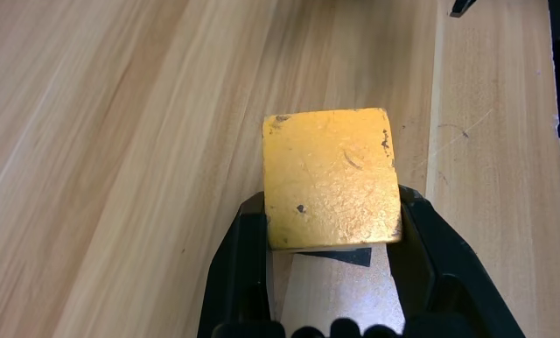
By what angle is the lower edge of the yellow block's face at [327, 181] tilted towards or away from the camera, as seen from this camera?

towards by 21°

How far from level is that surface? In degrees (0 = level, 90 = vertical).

7°

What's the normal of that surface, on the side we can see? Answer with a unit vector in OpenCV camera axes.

x=-0.17, y=-0.40, z=-0.90

